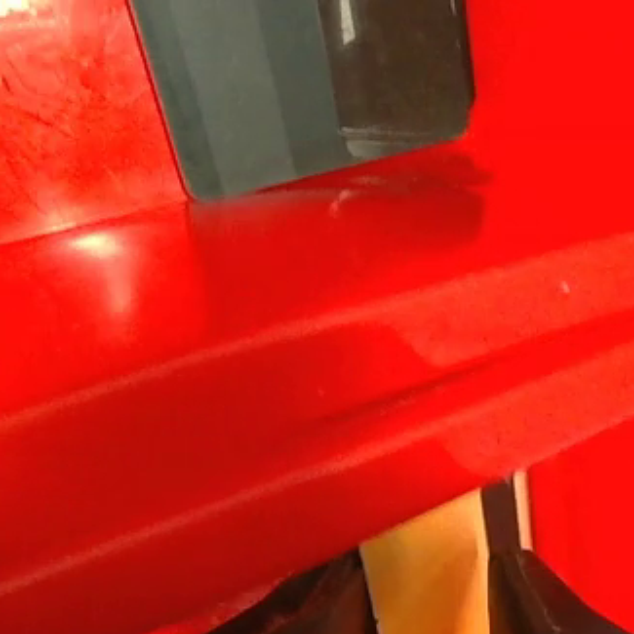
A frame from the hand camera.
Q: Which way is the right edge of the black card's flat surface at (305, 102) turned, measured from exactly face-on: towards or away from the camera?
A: Away.
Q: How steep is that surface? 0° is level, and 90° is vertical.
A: 3°.
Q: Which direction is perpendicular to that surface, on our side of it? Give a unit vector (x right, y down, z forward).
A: [0.33, 0.24, -0.91]
